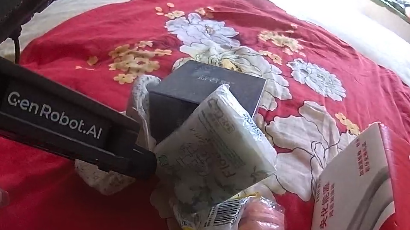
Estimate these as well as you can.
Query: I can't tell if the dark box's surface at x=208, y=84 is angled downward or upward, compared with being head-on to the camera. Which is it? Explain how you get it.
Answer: Normal (right, down, forward): (0.11, -0.82, -0.56)
Result: Up.
